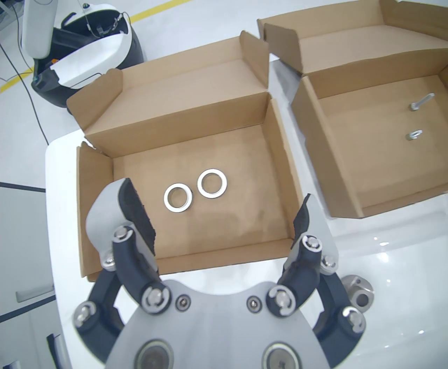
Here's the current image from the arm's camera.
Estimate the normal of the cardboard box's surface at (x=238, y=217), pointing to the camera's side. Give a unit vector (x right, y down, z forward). (-0.10, -0.18, -0.98)
